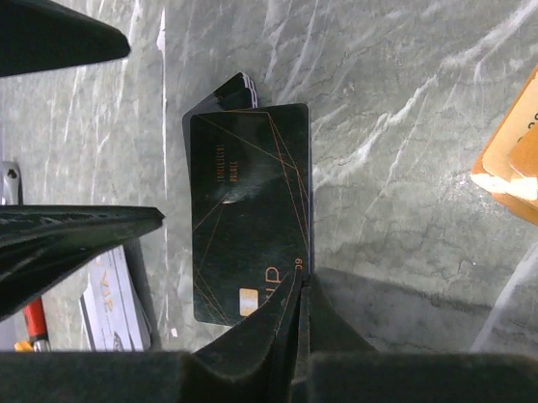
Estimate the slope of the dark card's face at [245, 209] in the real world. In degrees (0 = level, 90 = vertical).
13°
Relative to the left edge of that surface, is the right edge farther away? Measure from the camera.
no
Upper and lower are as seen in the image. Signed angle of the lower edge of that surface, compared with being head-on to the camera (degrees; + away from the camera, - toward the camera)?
-2
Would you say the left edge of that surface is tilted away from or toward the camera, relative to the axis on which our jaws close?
away
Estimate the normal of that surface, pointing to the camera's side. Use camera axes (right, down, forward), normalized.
x=-0.63, y=-0.04, z=-0.77
